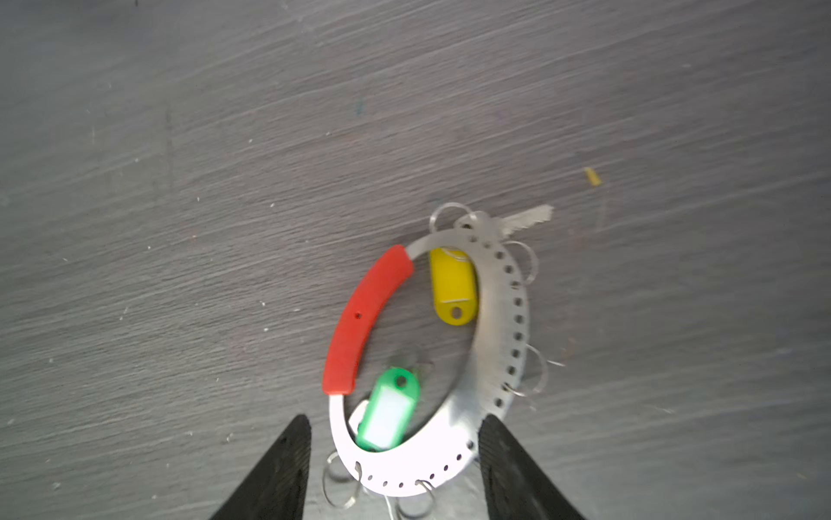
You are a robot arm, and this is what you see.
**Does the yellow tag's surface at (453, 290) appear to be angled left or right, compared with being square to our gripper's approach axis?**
Left

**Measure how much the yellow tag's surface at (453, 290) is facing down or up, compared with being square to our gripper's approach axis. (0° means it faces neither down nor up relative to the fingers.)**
29 degrees up

